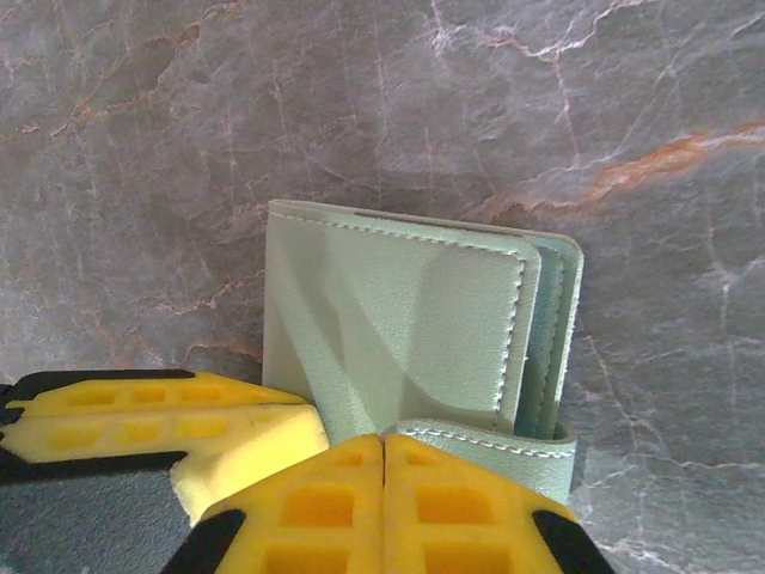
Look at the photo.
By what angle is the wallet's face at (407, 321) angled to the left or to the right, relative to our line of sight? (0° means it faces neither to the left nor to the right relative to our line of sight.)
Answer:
29° to the left
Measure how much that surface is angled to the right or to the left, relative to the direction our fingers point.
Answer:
32° to the left
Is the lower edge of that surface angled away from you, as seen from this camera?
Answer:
yes
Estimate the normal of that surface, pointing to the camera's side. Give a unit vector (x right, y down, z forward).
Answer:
x=-0.52, y=0.11, z=-0.85
